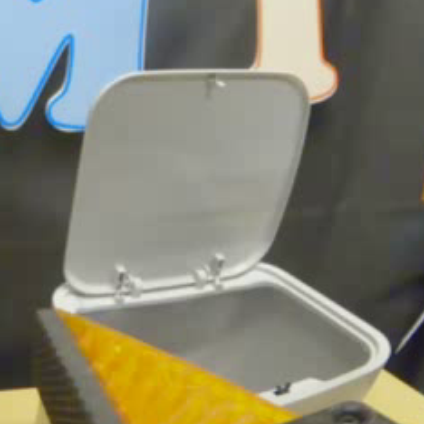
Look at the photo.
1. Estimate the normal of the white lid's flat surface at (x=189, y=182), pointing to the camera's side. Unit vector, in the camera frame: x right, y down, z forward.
x=0.50, y=0.41, z=-0.76
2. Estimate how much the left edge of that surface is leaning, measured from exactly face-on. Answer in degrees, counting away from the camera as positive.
-31
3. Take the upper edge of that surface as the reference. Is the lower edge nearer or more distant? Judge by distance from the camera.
more distant
